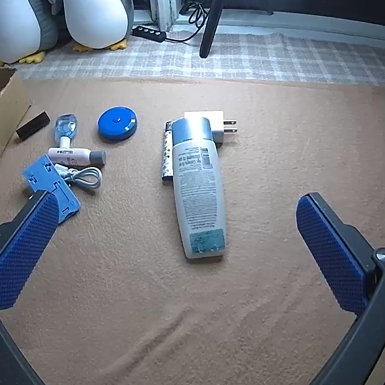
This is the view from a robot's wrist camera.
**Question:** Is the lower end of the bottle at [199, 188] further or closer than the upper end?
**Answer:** closer

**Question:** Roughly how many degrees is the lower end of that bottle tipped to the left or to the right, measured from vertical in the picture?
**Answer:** to the right by 6°

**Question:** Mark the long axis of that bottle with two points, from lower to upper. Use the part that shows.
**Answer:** [206, 259] and [190, 116]

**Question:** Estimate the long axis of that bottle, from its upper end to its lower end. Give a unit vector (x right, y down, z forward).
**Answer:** x=0.10, y=0.96, z=-0.25

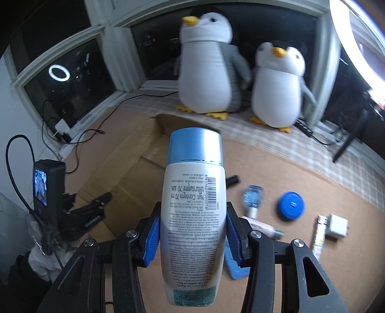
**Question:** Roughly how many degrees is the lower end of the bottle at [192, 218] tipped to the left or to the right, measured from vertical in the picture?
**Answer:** to the left by 2°

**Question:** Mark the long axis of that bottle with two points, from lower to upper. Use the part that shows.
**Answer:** [189, 306] and [194, 127]

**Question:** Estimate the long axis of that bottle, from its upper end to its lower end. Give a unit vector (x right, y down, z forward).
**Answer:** x=-0.03, y=0.93, z=-0.37

